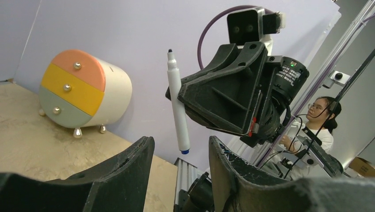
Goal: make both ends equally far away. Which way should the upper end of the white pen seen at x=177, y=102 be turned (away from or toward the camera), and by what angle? turn it away from the camera by 20 deg
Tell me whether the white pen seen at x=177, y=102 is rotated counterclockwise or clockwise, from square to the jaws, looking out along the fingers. counterclockwise
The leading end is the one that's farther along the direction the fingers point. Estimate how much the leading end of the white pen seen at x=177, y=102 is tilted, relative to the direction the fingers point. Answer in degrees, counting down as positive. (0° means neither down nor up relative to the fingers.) -62
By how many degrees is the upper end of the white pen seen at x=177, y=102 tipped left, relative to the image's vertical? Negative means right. 8
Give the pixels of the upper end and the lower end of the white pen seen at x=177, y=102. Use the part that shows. x=169, y=49 and x=185, y=154
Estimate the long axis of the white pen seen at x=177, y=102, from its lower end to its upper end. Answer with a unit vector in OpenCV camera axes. [-0.12, -0.93, -0.34]
